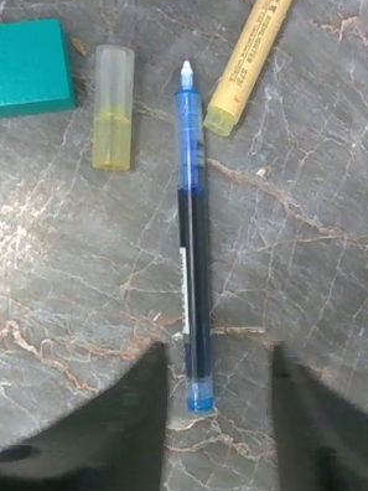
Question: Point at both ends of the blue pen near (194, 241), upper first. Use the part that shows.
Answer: (189, 61) and (200, 411)

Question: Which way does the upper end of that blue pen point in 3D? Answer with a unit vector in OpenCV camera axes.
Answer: [-0.03, -1.00, 0.00]

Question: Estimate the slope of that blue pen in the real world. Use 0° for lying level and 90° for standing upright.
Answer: 0 degrees

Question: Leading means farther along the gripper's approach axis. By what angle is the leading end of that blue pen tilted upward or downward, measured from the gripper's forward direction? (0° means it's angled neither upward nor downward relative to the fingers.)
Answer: Up by 44 degrees

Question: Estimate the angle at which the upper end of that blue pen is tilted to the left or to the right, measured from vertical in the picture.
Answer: Left by 2 degrees

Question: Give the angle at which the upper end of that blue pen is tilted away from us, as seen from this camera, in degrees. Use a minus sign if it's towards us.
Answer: 0

